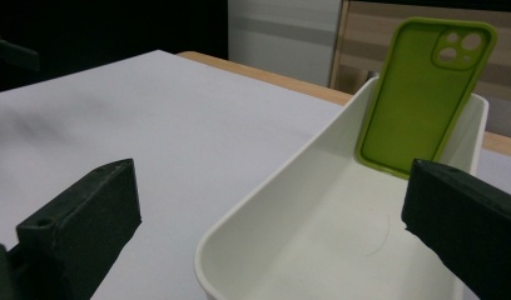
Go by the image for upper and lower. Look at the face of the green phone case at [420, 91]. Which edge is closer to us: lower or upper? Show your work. Normal (right, down, forward): [-0.50, 0.35, -0.79]
Result: Upper
